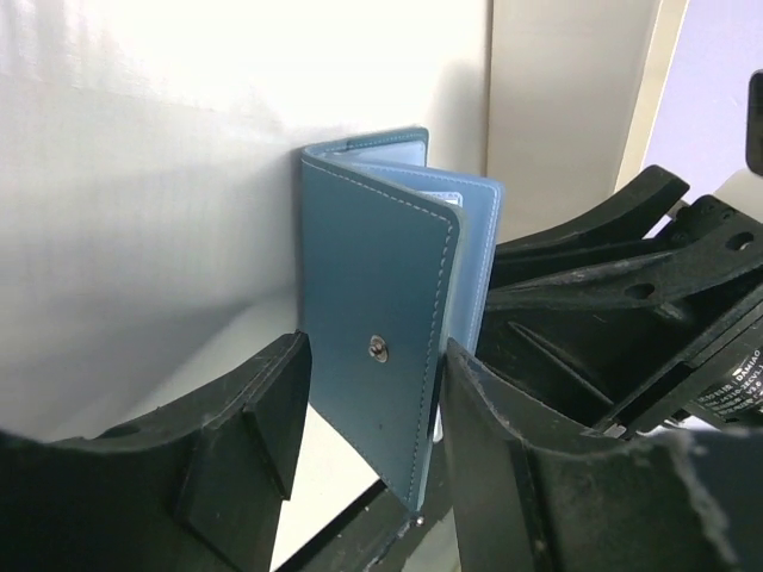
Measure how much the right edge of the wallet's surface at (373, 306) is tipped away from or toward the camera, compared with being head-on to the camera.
53 deg toward
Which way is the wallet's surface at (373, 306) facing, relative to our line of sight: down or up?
down
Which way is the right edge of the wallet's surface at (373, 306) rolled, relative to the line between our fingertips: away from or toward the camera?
toward
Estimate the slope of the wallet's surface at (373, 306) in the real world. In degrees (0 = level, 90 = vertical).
75 deg
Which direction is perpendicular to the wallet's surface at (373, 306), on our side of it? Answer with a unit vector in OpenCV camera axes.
[-0.76, 0.22, -0.61]
